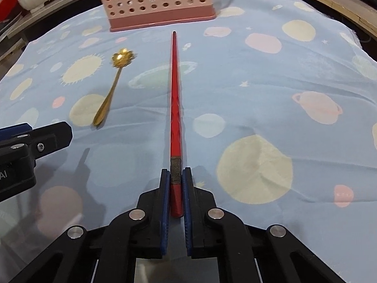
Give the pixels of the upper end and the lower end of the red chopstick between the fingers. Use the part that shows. [174, 31] and [176, 217]
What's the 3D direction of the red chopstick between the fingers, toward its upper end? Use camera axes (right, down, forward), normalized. x=-0.05, y=-0.81, z=0.58
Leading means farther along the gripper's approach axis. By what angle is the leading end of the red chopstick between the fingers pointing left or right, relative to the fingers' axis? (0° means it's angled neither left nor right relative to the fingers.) left by 1°
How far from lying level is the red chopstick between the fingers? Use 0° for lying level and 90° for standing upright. 2°
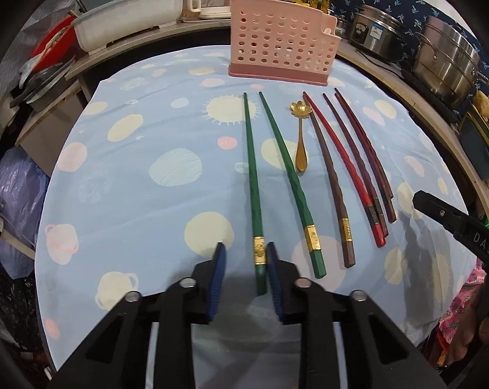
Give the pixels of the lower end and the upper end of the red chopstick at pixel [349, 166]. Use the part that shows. [382, 246] and [303, 92]
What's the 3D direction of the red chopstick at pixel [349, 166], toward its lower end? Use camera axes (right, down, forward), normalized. x=0.12, y=0.85, z=-0.52
